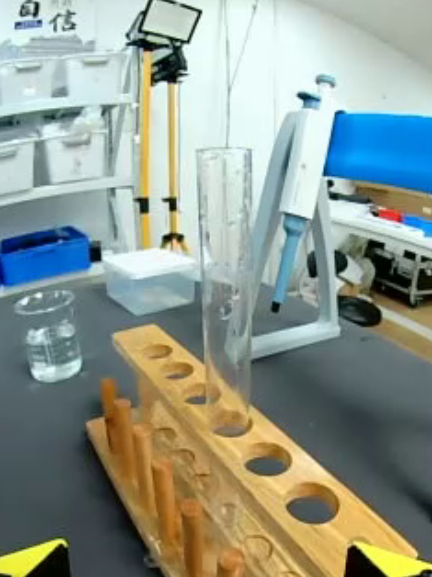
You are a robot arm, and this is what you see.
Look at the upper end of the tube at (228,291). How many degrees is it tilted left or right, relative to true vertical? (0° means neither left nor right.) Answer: 1° left
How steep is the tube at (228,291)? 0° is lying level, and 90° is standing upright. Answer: 89°
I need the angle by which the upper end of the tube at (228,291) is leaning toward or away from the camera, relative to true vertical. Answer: 1° toward
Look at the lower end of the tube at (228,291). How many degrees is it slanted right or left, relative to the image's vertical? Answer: 0°
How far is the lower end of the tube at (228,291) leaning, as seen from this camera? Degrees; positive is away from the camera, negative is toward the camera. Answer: 22
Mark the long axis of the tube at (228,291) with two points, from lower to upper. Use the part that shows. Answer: (228,436) and (226,147)
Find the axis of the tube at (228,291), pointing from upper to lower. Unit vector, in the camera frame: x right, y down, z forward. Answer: x=0.02, y=0.95, z=0.32
